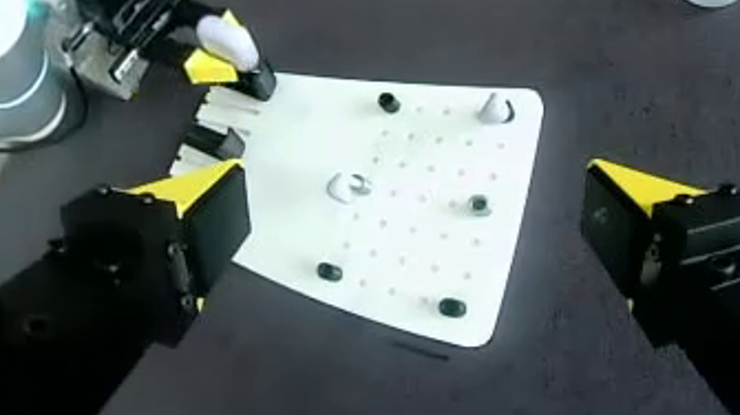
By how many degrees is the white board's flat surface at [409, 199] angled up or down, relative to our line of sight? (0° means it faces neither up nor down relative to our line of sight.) 19° up.
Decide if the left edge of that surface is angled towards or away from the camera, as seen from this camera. Away.
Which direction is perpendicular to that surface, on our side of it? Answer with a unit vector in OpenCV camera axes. (-0.45, -0.29, -0.85)
